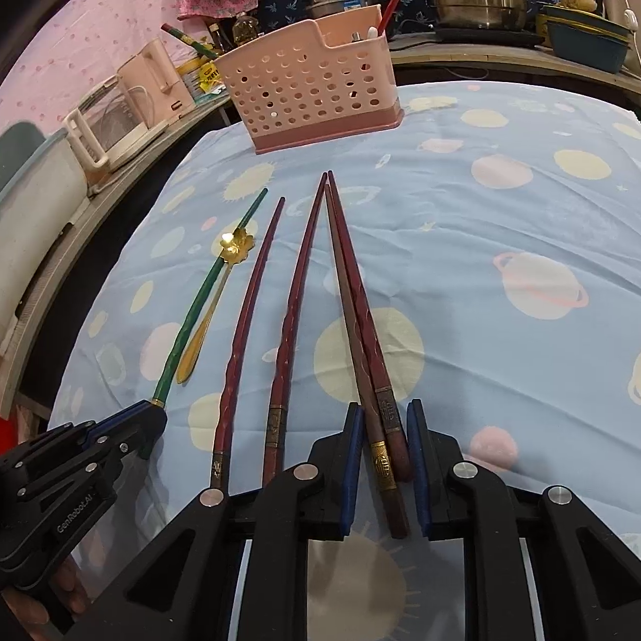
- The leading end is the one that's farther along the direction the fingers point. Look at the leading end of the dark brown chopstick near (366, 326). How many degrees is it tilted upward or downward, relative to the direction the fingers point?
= up by 42°
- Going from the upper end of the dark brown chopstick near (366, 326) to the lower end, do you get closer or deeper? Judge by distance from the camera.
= closer
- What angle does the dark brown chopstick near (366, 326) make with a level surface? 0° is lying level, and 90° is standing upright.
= 0°
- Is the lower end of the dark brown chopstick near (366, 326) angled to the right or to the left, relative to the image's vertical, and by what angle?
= right by 14°
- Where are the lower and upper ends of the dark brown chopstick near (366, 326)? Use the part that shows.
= (407, 481) and (329, 171)
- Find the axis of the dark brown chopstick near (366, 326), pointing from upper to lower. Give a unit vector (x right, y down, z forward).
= (0.12, 0.79, -0.61)
